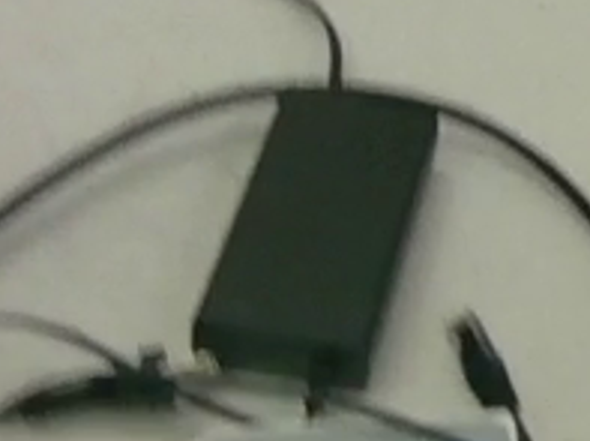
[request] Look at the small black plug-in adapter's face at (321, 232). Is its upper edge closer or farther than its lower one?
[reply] farther
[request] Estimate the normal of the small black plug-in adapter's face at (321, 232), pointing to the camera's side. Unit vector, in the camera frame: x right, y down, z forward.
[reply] (-0.01, -0.51, -0.86)
